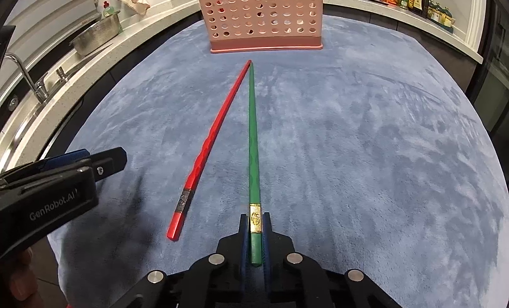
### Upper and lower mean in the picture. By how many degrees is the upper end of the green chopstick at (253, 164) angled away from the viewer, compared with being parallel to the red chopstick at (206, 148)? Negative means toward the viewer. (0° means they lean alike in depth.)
4

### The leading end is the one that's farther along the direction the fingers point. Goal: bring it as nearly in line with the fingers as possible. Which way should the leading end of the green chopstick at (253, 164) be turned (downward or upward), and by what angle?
Turn it downward by 42°

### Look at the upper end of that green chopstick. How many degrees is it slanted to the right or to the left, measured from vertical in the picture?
To the left by 1°

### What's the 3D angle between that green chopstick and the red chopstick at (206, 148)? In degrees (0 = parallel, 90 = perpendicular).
14°

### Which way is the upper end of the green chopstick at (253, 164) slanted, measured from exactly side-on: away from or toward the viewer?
Away from the viewer

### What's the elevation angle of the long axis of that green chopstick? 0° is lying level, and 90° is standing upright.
1°

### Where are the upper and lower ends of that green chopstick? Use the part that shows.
(251, 62) and (256, 266)

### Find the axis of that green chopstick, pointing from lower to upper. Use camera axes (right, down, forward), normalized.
[-0.02, -0.78, 0.63]

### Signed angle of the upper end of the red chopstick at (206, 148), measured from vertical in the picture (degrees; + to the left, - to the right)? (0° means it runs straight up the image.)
-24

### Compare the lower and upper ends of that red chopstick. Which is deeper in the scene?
The upper end

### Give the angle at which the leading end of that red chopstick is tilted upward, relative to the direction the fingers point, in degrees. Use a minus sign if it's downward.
44

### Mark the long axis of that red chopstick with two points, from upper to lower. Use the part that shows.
(250, 60) and (171, 240)

